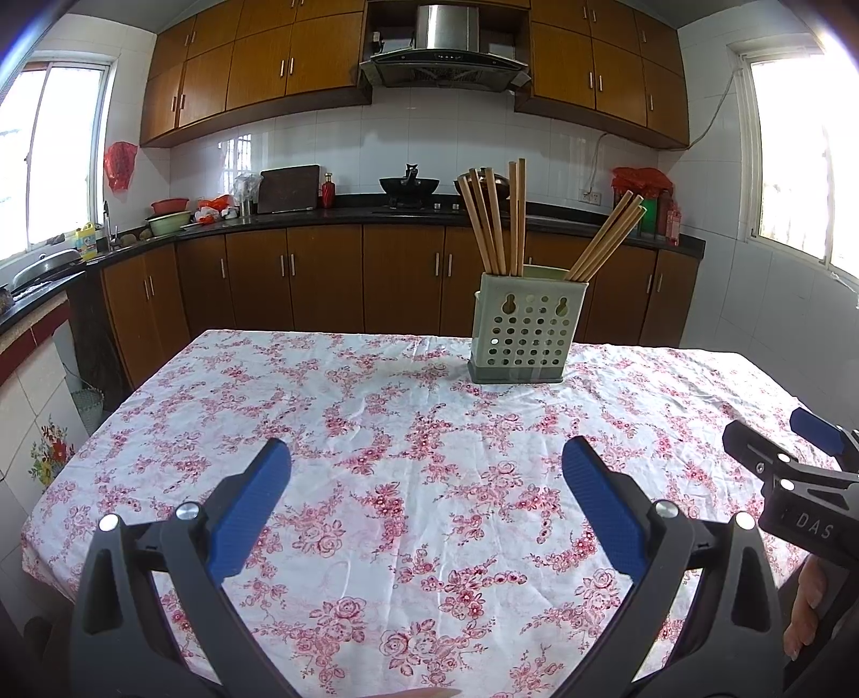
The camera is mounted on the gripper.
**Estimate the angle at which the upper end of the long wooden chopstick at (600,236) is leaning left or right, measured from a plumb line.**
Right by 26 deg

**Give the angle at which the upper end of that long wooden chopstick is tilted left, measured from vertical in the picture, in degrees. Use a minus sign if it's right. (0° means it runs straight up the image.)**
-36

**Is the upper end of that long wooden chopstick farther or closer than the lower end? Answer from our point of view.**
Closer

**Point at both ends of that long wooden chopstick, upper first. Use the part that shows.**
(631,192) and (567,281)

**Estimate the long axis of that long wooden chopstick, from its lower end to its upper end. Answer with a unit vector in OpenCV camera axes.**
(0.31, -0.59, -0.74)

